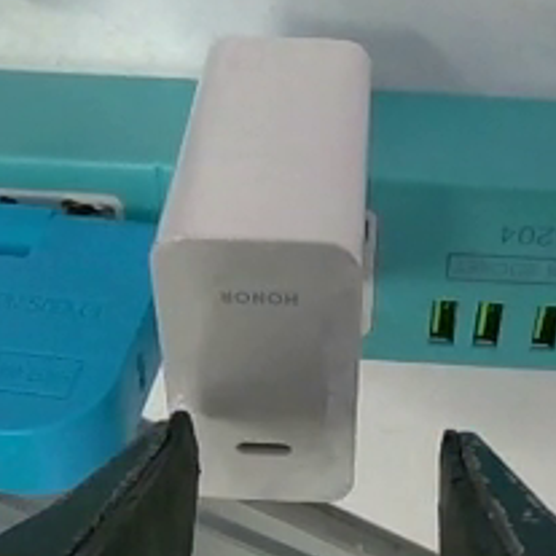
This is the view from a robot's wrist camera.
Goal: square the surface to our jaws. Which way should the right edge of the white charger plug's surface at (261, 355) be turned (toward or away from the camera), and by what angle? 0 degrees
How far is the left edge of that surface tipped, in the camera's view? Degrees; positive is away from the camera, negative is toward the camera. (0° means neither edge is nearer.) 7
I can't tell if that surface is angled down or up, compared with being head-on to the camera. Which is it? down
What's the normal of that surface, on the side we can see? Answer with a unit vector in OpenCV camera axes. [-0.08, 0.60, -0.80]
